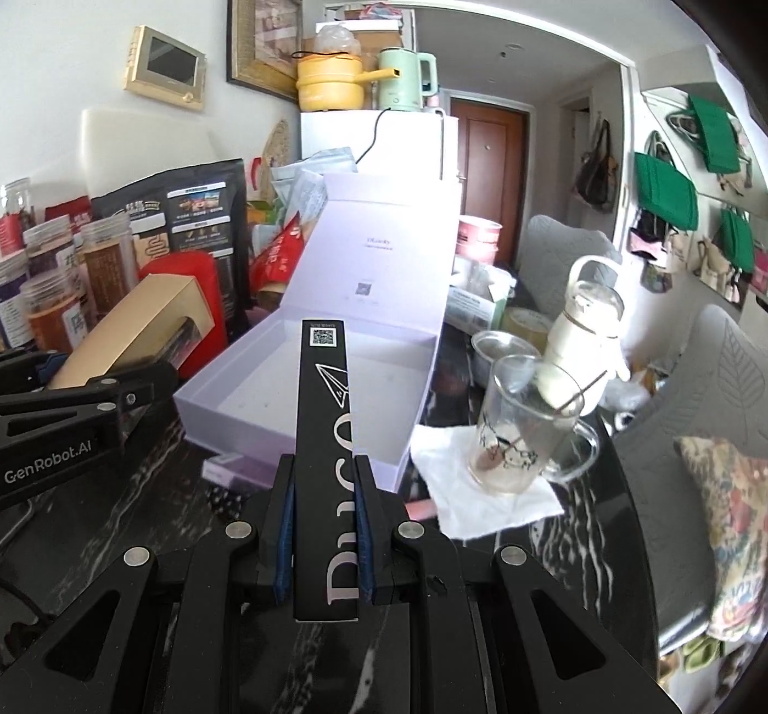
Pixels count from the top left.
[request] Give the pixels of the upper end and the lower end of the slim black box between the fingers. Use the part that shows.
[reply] (321,319) and (325,621)
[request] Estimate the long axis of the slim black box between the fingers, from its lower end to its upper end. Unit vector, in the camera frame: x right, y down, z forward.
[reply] (-0.13, -0.73, 0.67)
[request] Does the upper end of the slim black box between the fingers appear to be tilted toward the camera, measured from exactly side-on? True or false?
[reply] False.
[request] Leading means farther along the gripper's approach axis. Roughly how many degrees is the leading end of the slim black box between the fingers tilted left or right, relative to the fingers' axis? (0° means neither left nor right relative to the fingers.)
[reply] 1° left.
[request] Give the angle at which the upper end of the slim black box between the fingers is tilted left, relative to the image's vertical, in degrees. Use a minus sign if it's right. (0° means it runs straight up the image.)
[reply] 1
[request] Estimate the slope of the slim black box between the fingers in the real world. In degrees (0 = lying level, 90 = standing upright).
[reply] 15°.
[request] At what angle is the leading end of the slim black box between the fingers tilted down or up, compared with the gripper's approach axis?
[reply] 35° up.
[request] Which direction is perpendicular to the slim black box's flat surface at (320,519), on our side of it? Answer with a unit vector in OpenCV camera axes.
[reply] (0.16, -0.70, -0.70)
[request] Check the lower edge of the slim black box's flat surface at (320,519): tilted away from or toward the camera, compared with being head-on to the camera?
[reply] Toward.
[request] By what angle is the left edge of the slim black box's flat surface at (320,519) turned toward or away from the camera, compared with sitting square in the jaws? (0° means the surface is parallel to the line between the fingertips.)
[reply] 1° toward.
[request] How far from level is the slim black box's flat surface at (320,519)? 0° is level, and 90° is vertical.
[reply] 14°.
